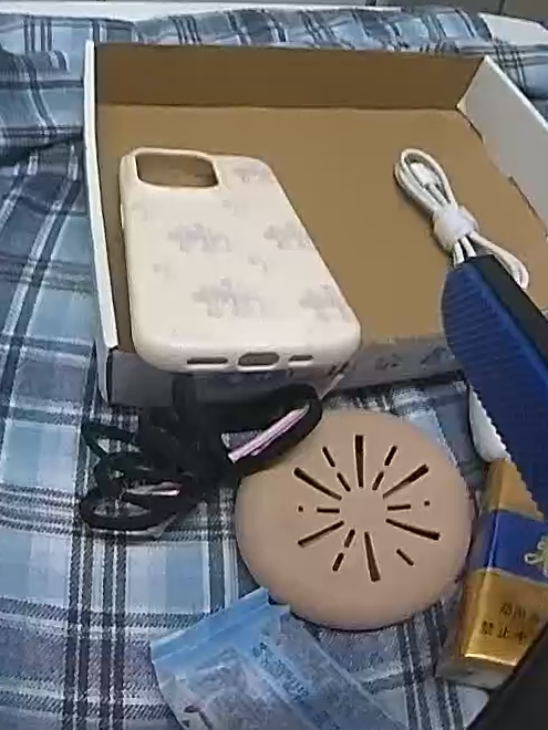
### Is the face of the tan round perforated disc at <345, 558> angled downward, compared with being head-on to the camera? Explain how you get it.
Normal (right, down, forward): [0.23, -0.54, -0.81]
Result: No

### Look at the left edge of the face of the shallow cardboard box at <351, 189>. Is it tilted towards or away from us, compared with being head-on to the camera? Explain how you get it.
Normal (right, down, forward): [0.24, -0.52, -0.82]
Result: Towards

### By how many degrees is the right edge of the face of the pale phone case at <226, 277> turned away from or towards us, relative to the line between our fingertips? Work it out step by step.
Normal (right, down, forward): [0.16, -0.75, -0.64]
Line between the fingertips: [0.98, -0.04, 0.17]
Result: 4 degrees away

